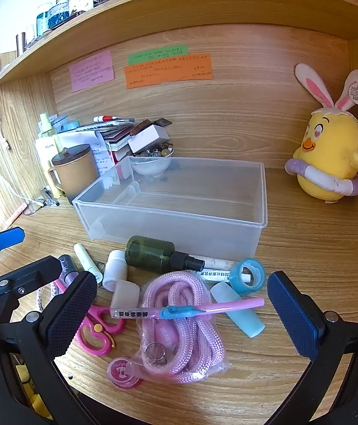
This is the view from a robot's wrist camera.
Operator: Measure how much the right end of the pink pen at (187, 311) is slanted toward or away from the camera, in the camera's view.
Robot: 0°
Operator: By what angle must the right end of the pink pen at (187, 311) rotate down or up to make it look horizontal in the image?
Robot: turn it down by 4°
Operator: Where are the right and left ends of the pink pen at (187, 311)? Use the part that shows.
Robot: (264, 301) and (110, 312)
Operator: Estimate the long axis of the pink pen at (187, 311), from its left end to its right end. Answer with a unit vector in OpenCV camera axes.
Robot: (1.00, -0.07, 0.00)
